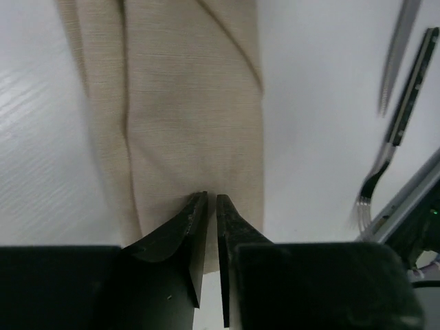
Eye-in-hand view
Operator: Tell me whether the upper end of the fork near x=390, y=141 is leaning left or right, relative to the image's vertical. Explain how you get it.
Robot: Ends: upper x=439, y=27; lower x=351, y=234
Result: right
